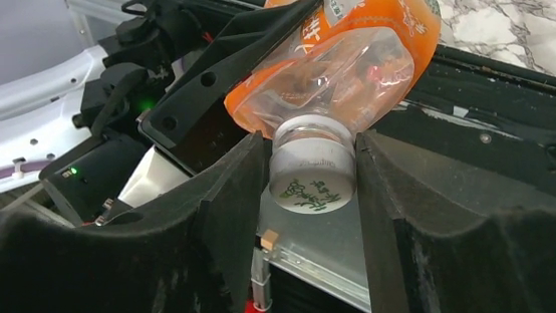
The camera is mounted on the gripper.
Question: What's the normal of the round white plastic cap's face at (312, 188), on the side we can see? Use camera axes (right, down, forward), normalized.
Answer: (-0.09, 0.62, -0.78)

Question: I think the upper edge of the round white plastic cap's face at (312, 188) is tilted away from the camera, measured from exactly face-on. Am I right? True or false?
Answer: false

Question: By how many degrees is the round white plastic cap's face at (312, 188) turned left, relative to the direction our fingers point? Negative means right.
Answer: 0

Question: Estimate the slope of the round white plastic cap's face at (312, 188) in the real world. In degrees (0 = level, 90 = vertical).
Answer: 27 deg

